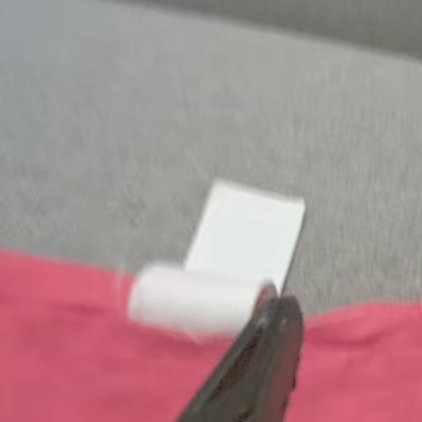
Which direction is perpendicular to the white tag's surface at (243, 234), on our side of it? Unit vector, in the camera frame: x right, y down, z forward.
[-0.10, -0.69, -0.72]
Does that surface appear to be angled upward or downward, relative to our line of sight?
Up
